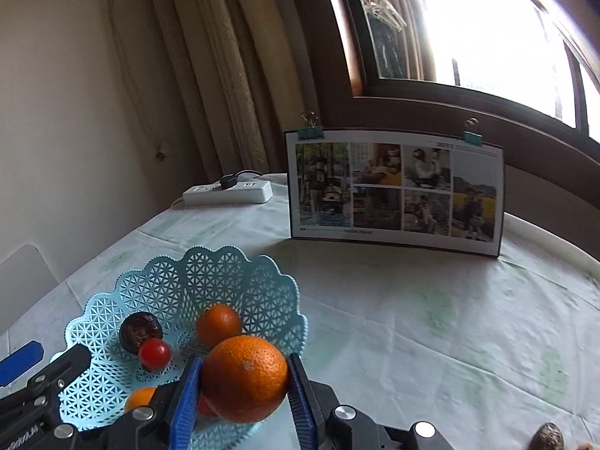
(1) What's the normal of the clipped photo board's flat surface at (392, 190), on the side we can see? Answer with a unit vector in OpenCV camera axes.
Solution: x=-0.24, y=0.17, z=-0.96
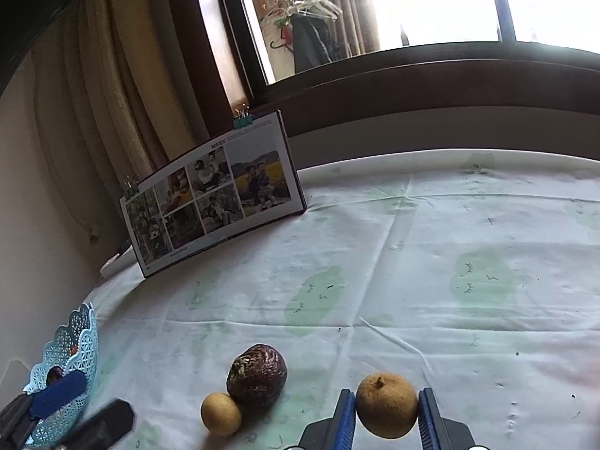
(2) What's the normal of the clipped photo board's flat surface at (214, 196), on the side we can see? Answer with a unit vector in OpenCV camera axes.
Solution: x=-0.19, y=0.15, z=-0.97
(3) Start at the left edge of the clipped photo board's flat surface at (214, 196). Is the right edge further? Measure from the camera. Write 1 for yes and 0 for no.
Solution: 0
